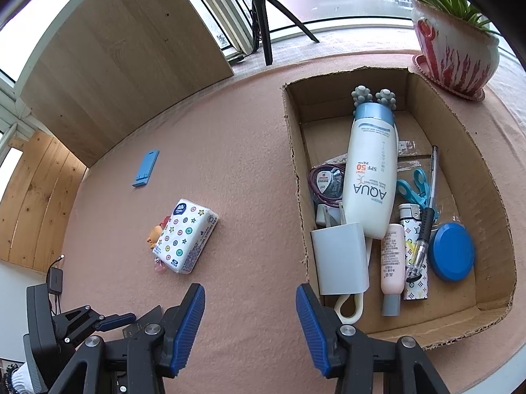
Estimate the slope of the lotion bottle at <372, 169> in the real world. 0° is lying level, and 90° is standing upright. 2°
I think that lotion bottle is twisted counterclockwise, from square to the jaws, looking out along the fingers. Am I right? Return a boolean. false
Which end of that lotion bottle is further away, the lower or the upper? the upper end
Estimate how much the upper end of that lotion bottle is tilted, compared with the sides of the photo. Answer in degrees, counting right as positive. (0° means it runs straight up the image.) 4
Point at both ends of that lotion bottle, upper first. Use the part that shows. <373, 102> and <363, 236>
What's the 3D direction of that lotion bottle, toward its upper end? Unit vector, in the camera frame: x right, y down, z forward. (0.30, -0.89, 0.34)
